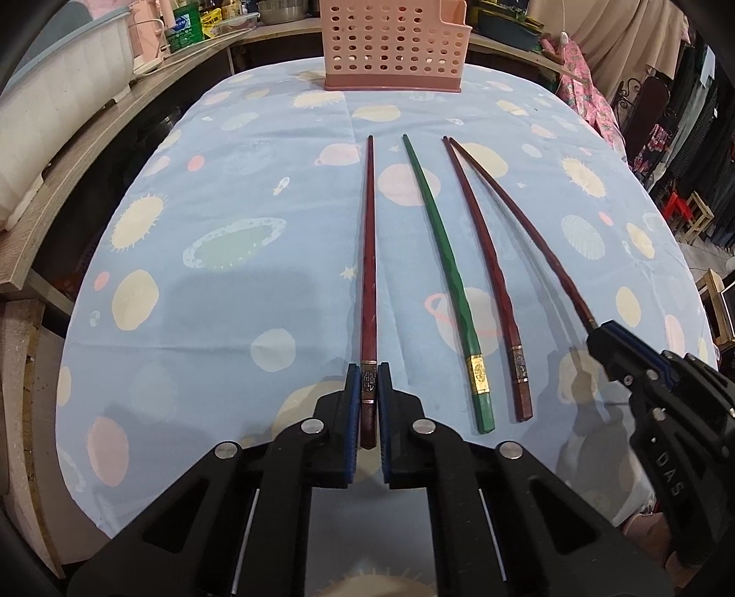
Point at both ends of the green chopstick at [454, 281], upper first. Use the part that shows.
[403, 135] and [487, 432]
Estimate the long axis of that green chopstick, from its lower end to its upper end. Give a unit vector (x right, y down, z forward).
x=-0.11, y=-0.89, z=0.45
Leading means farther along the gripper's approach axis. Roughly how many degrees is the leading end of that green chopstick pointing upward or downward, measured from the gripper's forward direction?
47° up
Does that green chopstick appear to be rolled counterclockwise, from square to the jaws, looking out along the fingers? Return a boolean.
true
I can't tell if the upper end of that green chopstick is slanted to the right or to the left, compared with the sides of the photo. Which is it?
left
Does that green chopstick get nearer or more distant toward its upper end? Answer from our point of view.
more distant
